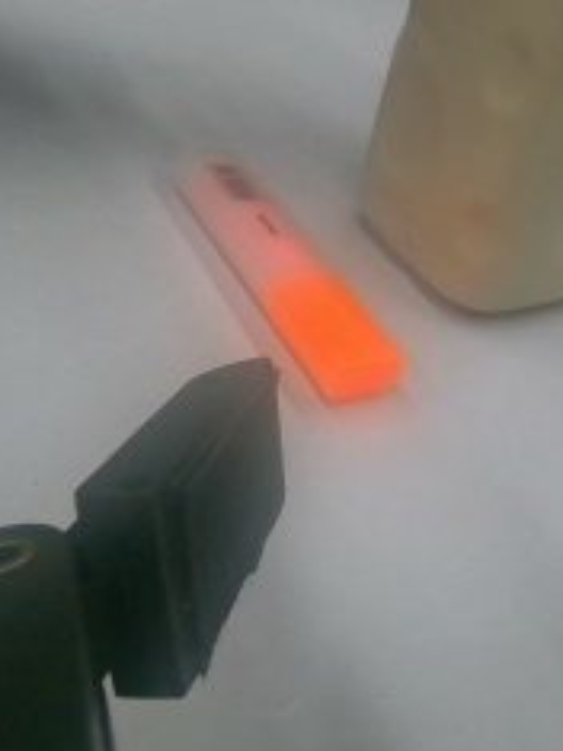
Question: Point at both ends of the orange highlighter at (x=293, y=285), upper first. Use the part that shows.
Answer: (x=198, y=165) and (x=380, y=395)

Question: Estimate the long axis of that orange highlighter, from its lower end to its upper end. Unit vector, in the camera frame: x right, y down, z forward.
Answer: (-0.45, -0.65, 0.61)

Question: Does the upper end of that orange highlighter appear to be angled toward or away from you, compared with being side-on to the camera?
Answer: Away

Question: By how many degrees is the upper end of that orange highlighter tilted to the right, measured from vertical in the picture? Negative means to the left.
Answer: -38

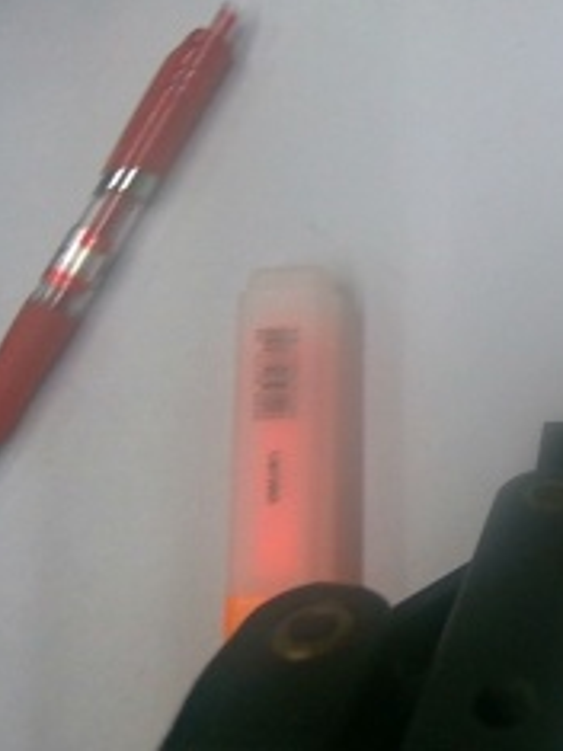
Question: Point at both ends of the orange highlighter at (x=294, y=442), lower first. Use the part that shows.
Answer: (x=293, y=626) and (x=296, y=265)

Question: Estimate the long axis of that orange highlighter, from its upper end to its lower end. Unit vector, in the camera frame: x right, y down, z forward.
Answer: (-0.01, 0.99, -0.16)

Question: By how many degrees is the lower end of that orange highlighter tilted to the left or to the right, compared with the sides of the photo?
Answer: Left by 1 degree

